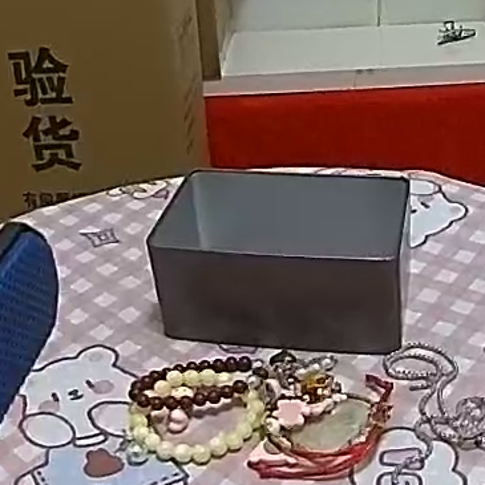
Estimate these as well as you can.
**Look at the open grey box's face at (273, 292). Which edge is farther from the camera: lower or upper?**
Lower.

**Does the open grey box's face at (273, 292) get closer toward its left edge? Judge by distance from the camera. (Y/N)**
N

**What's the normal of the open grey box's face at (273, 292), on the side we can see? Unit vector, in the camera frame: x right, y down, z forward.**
[-0.24, 0.54, -0.81]

